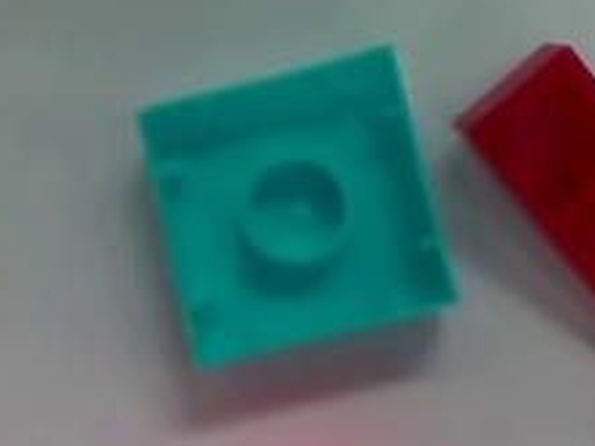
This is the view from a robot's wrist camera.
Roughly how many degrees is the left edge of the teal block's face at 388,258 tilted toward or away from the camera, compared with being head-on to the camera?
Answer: away by 7°
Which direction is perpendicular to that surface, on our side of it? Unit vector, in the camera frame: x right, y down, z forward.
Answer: (-0.17, -0.07, -0.98)
